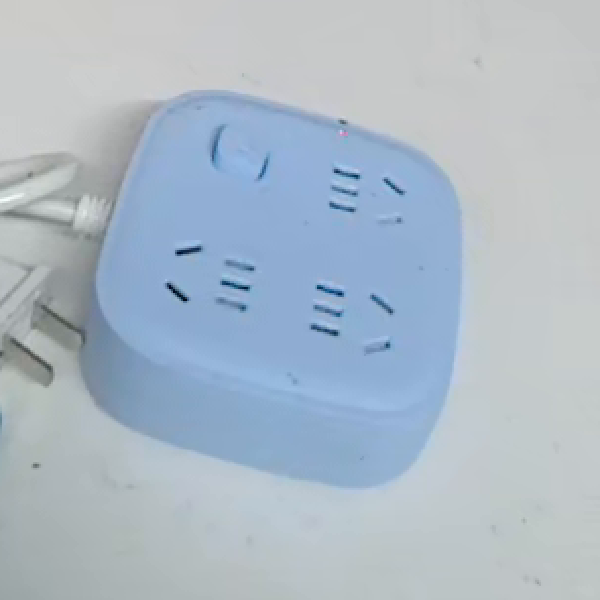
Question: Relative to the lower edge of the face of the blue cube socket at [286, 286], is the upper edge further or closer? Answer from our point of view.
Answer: Further.

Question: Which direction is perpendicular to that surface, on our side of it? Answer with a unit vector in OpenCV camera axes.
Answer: (0.22, -0.63, -0.74)

